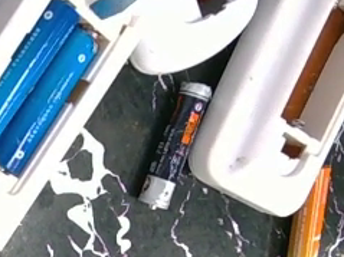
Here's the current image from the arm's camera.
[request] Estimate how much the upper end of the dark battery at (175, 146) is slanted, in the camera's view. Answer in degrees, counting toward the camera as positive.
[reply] -2
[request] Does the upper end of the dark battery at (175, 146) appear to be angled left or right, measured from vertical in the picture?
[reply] Right
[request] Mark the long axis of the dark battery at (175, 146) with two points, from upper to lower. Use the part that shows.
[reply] (200, 83) and (150, 207)
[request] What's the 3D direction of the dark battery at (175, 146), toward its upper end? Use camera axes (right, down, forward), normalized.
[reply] (0.35, -0.93, 0.06)
